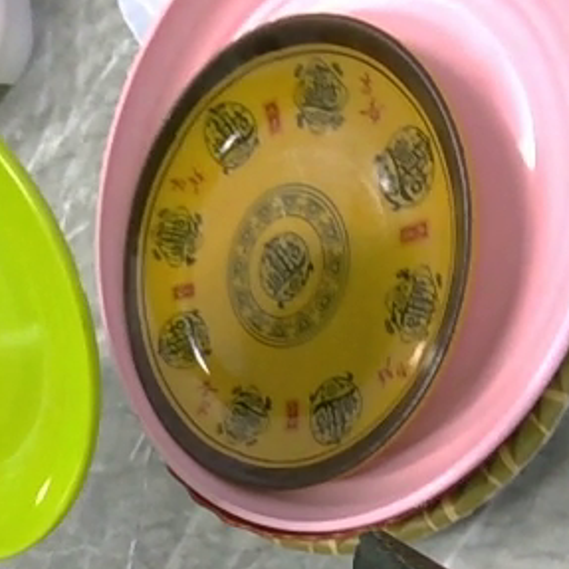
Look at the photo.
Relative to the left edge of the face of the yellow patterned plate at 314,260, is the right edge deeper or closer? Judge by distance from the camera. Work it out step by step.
Normal (right, down, forward): x=-0.67, y=-0.06, z=-0.74
Result: closer
